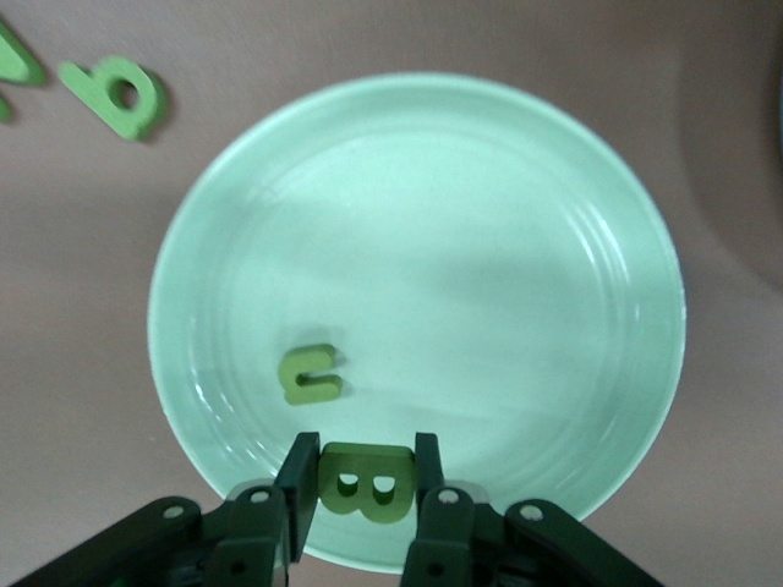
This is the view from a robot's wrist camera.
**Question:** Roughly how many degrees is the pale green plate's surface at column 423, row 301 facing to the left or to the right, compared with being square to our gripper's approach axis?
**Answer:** left by 1 degree

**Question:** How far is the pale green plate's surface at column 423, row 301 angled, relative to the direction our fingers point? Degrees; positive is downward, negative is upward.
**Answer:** 12

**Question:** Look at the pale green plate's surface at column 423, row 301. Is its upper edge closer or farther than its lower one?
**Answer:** closer

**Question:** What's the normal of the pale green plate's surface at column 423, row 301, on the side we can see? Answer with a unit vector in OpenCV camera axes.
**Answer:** [-0.02, 0.28, -0.96]

